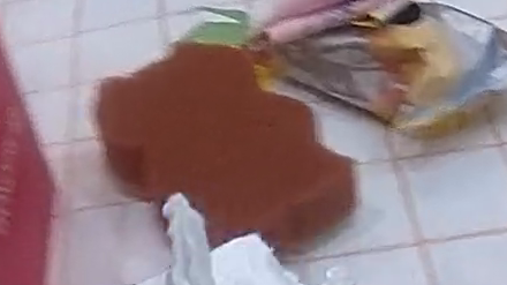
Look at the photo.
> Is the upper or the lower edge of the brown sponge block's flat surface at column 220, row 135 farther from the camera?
the upper edge
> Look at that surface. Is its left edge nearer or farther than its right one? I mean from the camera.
farther
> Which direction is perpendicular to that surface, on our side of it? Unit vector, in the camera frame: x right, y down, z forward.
x=-0.12, y=-0.70, z=-0.70
